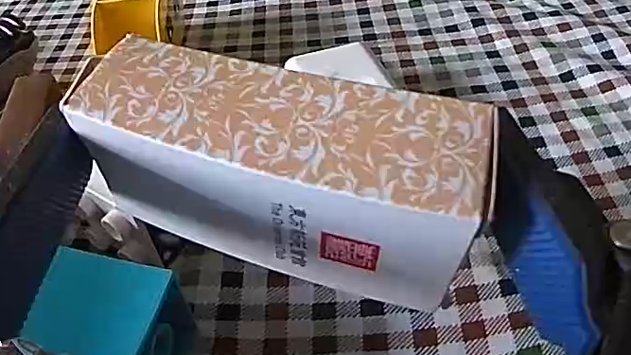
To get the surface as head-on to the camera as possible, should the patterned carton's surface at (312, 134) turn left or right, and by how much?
turn it right by 1°
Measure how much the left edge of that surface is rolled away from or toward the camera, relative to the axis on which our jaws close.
away by 3°
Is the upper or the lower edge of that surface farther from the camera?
upper
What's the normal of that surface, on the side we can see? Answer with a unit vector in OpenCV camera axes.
(0.00, -0.56, -0.83)
